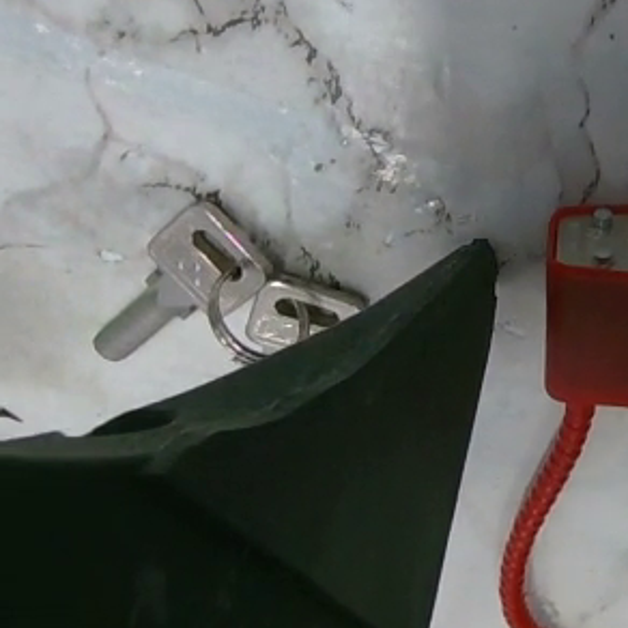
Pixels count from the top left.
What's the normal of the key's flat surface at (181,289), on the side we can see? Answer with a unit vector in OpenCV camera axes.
[-0.30, 0.64, -0.71]
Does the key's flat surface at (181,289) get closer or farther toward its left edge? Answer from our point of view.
Farther
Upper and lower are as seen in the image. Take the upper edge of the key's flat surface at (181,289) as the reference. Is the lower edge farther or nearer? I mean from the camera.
Farther
